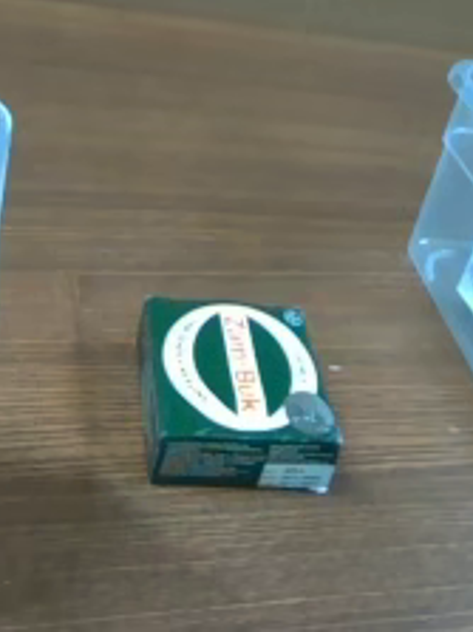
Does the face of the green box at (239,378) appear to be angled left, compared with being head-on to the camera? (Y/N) N
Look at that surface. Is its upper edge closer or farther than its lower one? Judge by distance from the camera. Farther.
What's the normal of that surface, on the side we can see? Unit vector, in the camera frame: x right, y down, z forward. [0.22, -0.66, -0.72]
